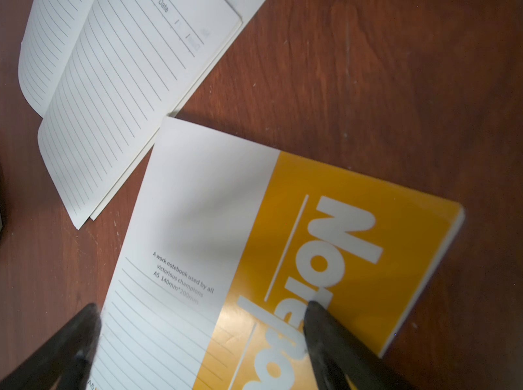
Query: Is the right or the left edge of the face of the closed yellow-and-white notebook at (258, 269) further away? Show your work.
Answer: Normal (right, down, forward): (-0.32, 0.02, -0.95)
Result: Left.
